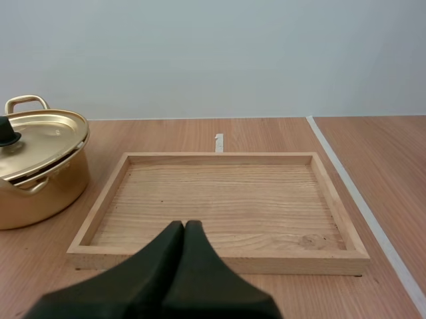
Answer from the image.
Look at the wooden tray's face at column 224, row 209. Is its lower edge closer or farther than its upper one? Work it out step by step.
Normal (right, down, forward): (-0.04, -0.81, -0.58)
Result: closer
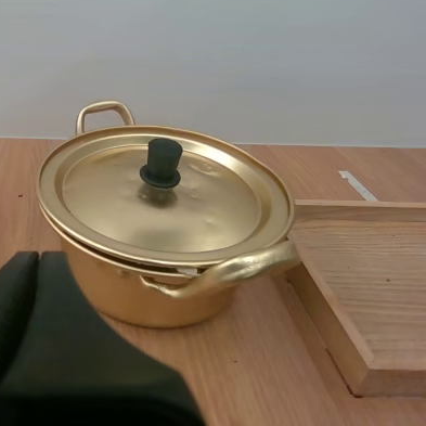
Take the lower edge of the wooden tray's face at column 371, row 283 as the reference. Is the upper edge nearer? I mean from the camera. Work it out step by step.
Normal (right, down, forward): (0.19, -0.80, -0.57)
Result: no
